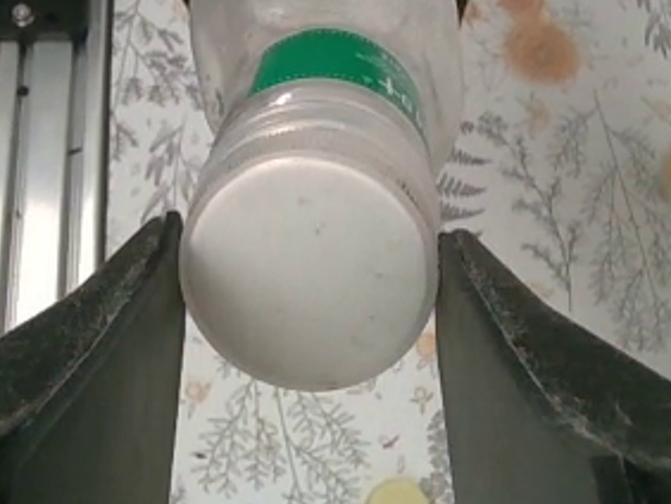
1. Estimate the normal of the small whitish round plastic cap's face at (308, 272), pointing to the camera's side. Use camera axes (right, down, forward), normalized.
[-0.03, 0.32, -0.95]
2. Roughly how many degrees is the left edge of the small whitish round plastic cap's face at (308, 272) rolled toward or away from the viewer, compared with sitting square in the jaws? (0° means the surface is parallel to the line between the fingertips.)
2 degrees away
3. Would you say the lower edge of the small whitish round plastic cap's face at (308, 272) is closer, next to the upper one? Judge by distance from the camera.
no
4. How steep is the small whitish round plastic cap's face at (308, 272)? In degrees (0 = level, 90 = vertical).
39 degrees
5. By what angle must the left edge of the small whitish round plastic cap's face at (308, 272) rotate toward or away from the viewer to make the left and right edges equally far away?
turn it 3 degrees toward the viewer
